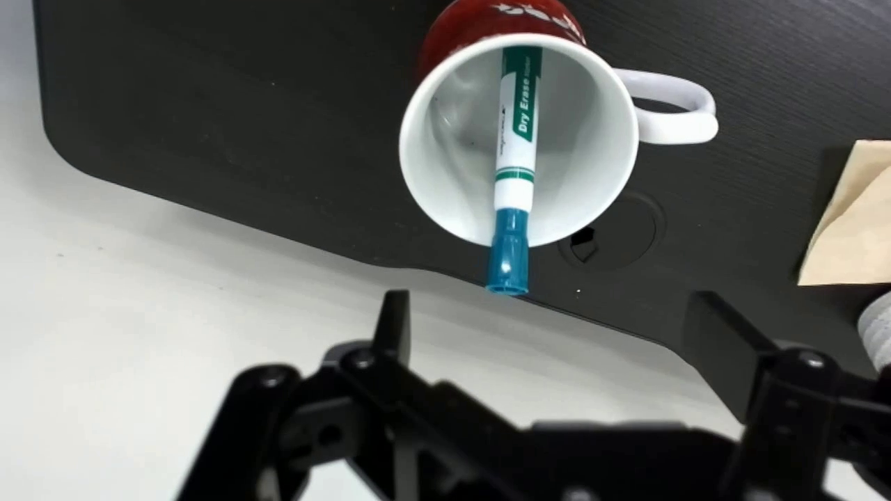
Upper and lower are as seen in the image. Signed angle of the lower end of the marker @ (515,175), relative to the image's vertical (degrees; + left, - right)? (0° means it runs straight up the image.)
4

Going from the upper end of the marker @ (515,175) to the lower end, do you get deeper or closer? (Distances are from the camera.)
Closer.

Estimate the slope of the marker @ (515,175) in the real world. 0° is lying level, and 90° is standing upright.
51°.

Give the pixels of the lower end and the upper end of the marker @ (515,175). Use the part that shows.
(506,294) and (525,46)

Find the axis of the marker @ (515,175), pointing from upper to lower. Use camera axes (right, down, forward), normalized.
(-0.10, 0.96, -0.24)

